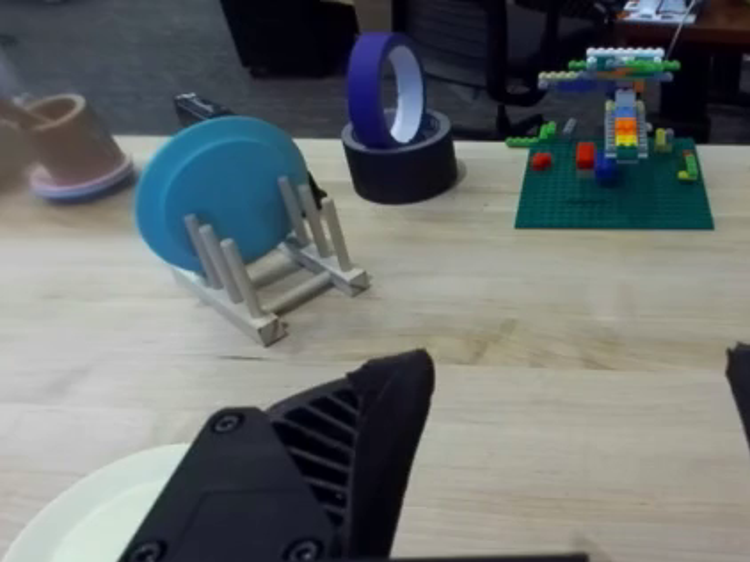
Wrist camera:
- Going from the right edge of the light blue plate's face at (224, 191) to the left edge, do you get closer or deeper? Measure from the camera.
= Closer.
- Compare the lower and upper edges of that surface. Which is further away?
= The lower edge.
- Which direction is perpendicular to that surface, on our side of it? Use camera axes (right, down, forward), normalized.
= x=0.58, y=0.51, z=-0.64
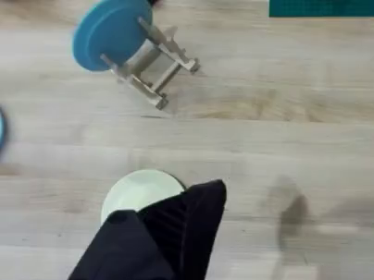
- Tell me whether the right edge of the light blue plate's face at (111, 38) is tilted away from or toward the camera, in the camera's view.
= Away from the camera.
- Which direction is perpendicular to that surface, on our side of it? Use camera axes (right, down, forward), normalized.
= x=0.70, y=0.65, z=-0.28
